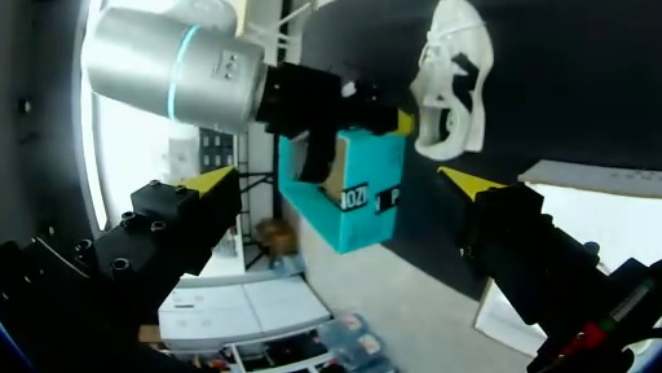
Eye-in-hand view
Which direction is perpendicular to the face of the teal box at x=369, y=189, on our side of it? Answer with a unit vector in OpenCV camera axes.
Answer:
x=0.50, y=0.37, z=-0.78
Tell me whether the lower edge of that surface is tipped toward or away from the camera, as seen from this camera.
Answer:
Away from the camera
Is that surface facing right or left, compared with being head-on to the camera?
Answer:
Right
